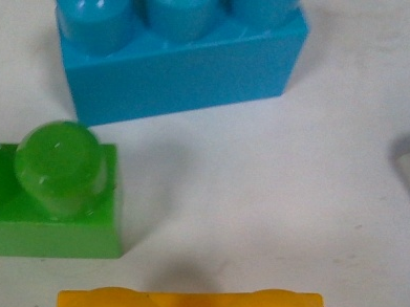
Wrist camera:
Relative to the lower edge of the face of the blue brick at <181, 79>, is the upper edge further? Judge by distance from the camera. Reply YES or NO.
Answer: NO
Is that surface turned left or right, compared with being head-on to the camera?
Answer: right
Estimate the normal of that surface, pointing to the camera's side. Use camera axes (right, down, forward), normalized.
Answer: x=0.24, y=0.84, z=-0.49
